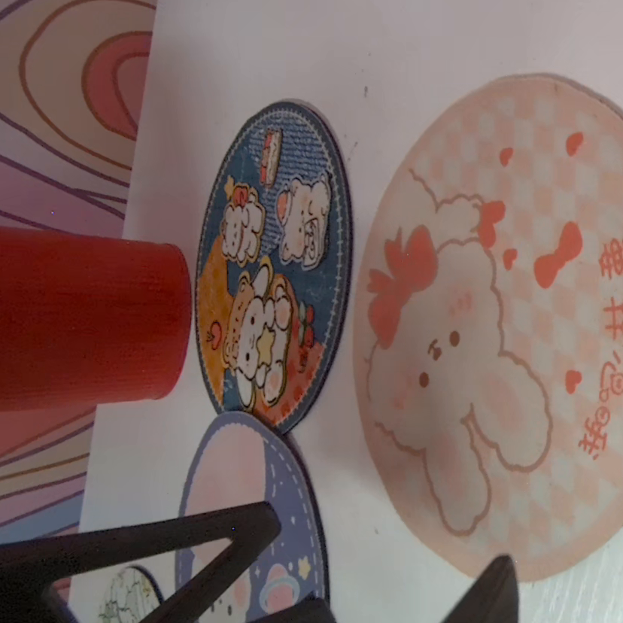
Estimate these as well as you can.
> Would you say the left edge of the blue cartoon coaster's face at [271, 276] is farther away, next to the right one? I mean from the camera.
yes
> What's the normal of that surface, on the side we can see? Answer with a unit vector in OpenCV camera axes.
[-0.90, -0.06, -0.43]
